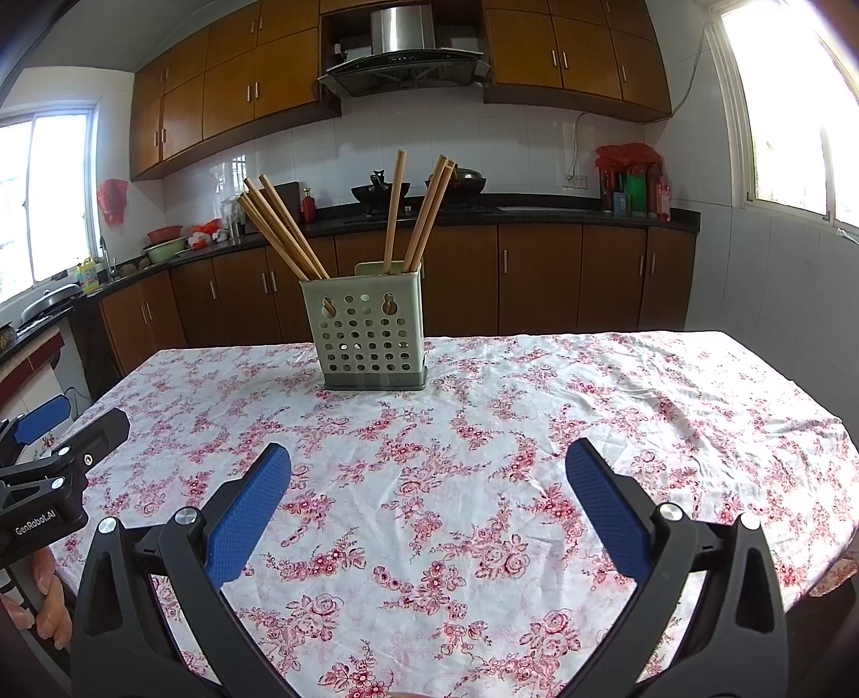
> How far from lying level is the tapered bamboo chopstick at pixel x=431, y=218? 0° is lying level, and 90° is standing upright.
61 deg
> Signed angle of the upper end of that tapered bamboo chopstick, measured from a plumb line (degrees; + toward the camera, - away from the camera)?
22
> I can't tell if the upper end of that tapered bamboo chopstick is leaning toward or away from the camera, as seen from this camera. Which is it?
toward the camera
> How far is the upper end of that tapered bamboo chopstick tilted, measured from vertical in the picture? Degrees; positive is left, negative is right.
-19
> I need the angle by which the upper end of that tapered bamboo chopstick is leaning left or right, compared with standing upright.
right by 21 deg
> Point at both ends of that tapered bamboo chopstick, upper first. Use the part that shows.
x=450, y=164 and x=412, y=273
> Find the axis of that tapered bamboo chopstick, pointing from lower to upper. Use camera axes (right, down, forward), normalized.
[0.29, -0.65, -0.70]
